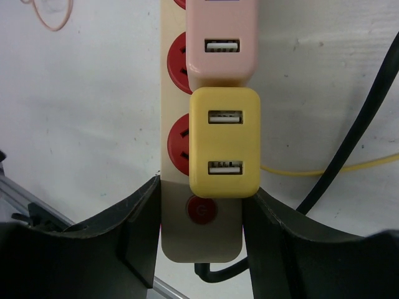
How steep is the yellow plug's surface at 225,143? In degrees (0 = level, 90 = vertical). 35 degrees
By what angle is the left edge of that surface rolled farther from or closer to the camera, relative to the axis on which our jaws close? 3 degrees farther from the camera
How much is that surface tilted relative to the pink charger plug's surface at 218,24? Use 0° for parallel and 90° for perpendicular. 2 degrees
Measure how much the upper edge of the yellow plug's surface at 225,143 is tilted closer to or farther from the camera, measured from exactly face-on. 1 degree farther from the camera
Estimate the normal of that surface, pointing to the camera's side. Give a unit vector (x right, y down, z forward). (-0.07, 0.00, -1.00)
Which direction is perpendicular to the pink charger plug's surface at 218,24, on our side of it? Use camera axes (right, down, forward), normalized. (-0.03, 0.00, -1.00)
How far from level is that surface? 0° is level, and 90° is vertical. 37 degrees
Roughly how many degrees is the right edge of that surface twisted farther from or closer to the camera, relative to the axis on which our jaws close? 0 degrees
